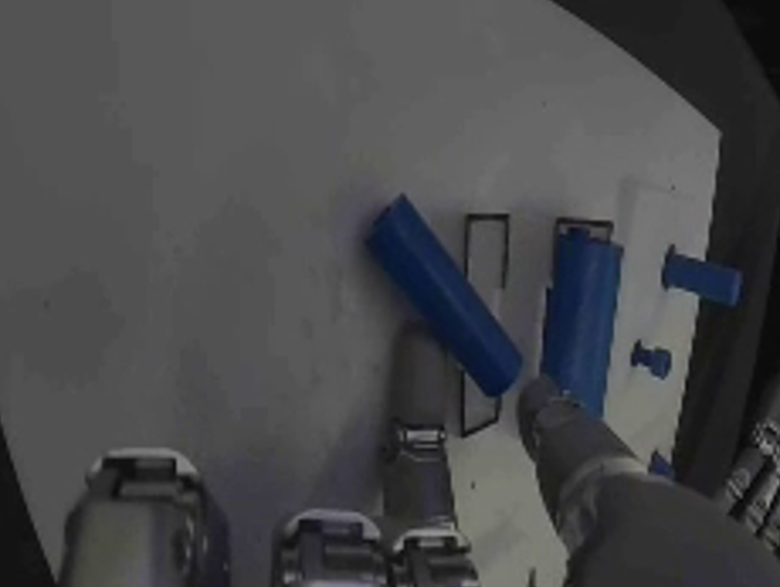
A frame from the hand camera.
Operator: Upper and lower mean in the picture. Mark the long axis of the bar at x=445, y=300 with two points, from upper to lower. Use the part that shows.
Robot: x=378, y=213 and x=509, y=388
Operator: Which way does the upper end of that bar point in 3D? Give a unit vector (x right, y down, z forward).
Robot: [-0.68, -0.67, -0.28]
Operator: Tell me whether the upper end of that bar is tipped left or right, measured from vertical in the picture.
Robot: left
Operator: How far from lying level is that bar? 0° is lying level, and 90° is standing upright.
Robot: 14 degrees
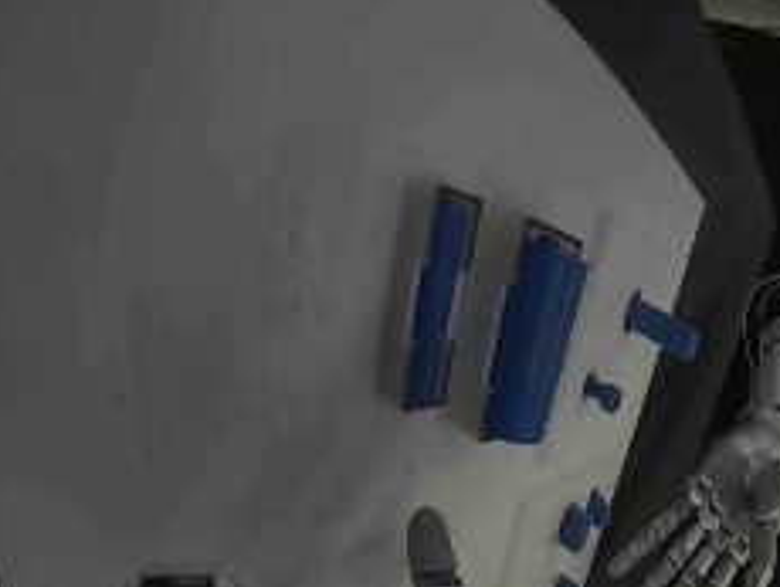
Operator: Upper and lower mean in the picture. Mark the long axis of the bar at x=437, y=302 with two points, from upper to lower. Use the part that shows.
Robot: x=459, y=190 and x=419, y=412
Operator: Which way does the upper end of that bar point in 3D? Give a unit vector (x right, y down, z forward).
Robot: [0.17, -0.97, -0.20]
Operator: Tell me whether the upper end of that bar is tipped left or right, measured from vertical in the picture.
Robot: right
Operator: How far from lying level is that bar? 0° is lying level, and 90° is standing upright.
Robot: 3 degrees
